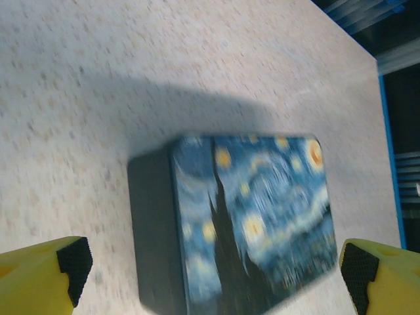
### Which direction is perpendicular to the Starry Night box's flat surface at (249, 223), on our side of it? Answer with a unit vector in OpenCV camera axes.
[0.61, -0.14, -0.78]

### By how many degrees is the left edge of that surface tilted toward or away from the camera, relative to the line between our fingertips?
toward the camera by 39 degrees

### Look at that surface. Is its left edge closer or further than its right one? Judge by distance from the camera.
closer

